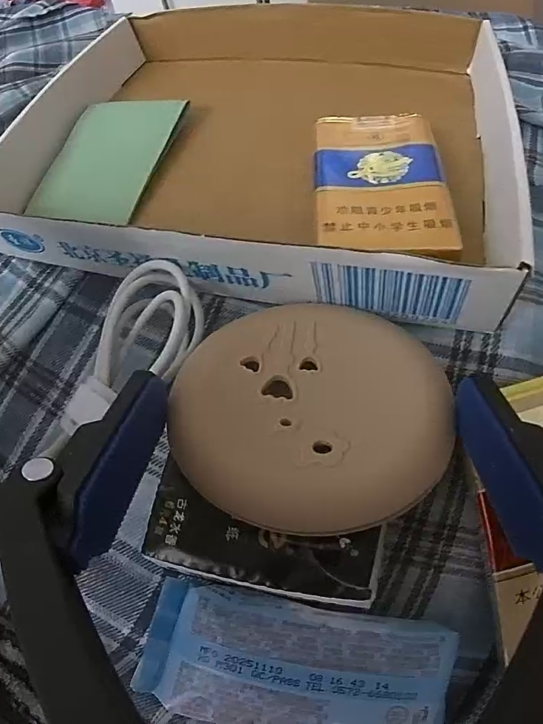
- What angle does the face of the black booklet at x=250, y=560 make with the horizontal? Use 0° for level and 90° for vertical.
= 2°.
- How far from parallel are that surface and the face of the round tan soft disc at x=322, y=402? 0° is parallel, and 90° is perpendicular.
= 14°.
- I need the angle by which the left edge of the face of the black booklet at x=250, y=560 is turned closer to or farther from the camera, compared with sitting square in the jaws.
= 6° farther.
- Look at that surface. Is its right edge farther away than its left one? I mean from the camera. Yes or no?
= No.
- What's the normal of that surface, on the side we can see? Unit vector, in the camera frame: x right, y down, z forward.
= (-0.16, -0.42, -0.89)
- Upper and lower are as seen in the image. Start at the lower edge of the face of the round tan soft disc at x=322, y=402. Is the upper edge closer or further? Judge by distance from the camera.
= Further.
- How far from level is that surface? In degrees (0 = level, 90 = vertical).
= 16°.
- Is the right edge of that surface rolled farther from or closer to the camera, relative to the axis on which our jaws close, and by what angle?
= 3° closer.
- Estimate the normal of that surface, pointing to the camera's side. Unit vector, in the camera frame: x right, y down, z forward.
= (-0.10, -0.62, -0.78)
